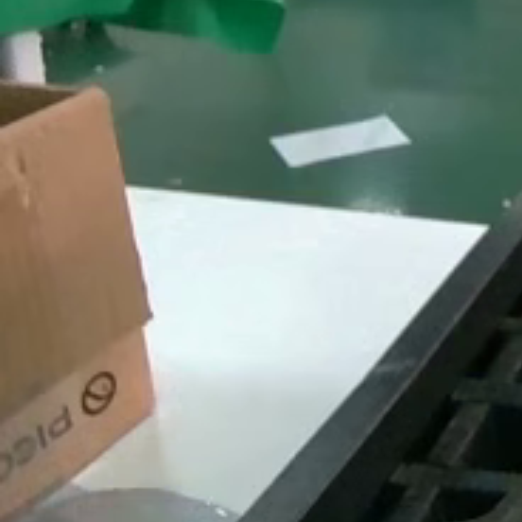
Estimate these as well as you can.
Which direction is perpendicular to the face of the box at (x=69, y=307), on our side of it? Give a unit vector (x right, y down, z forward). (0.82, 0.18, -0.55)
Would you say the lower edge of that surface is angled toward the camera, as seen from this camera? no
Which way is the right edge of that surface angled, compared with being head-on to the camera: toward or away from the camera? away
